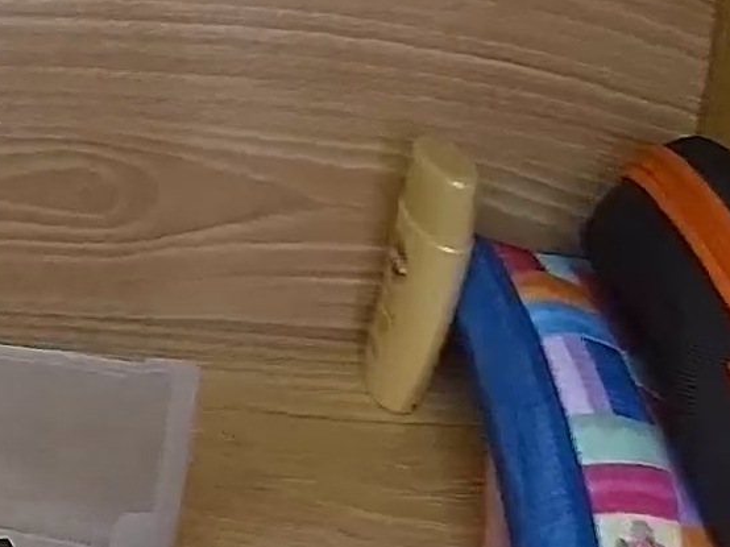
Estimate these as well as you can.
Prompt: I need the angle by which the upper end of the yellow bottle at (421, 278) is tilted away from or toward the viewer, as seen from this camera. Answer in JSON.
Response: {"direction": "toward", "degrees": 30}

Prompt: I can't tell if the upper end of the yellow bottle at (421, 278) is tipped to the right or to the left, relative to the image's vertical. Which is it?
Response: Right.

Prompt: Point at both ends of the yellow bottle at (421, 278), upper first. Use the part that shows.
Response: (441, 141) and (389, 412)

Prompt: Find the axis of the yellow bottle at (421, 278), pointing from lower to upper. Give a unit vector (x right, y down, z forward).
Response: (0.17, -0.86, -0.49)

